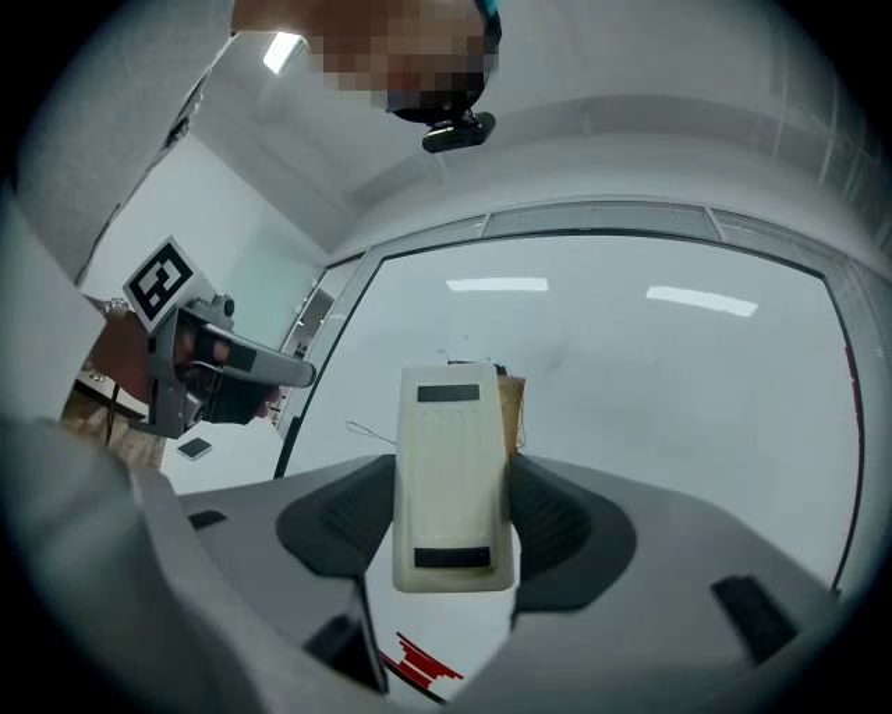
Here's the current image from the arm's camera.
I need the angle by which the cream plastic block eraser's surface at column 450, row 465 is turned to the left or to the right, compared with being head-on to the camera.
left by 5 degrees

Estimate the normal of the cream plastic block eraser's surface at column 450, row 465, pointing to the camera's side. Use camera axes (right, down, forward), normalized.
x=-0.10, y=-0.49, z=-0.87

